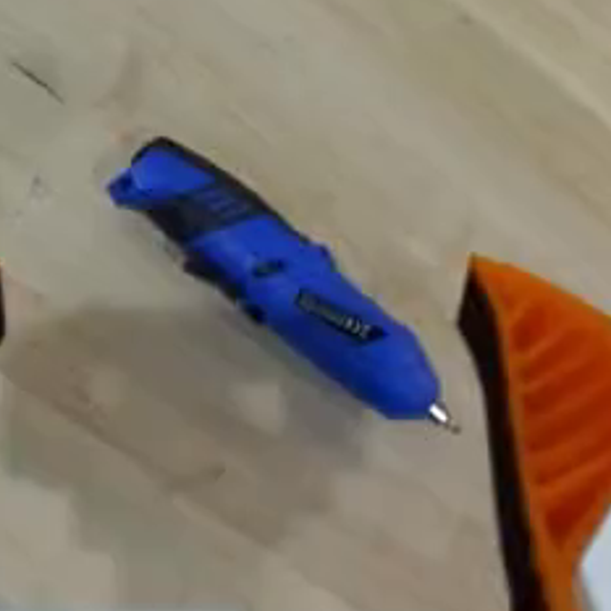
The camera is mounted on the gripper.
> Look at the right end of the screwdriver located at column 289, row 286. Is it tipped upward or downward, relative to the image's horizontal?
down
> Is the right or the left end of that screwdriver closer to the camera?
left
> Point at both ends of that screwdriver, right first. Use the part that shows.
column 454, row 423 and column 131, row 154
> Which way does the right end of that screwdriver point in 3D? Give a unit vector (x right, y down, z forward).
x=0.76, y=0.63, z=0.16
